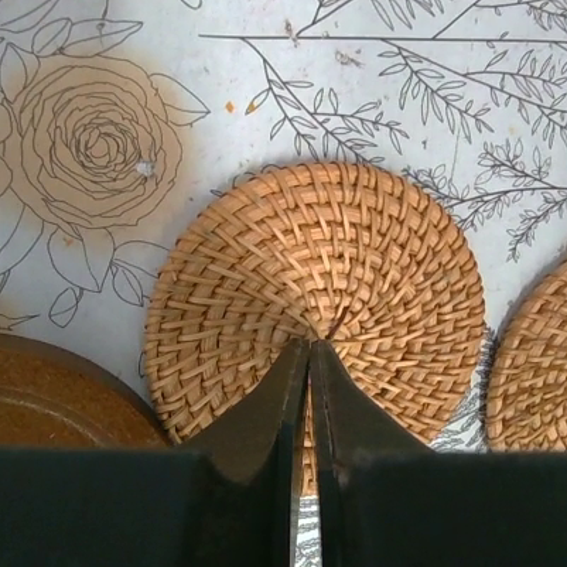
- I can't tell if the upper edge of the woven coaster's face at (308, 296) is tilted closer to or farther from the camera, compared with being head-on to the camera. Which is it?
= closer to the camera
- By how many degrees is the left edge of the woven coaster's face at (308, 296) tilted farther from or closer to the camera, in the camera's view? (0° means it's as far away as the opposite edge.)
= 16° closer to the camera
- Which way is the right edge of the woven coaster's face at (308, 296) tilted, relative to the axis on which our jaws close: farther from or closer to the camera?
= farther from the camera
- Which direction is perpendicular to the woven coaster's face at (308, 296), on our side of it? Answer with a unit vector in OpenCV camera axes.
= [0.23, 0.24, -0.94]
